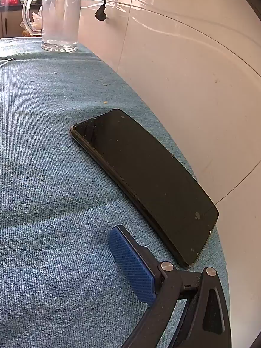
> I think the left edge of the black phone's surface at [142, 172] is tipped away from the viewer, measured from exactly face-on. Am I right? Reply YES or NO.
NO
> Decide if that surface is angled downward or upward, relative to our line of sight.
Up
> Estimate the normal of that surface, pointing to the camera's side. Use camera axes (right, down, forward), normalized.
x=0.38, y=-0.56, z=-0.73
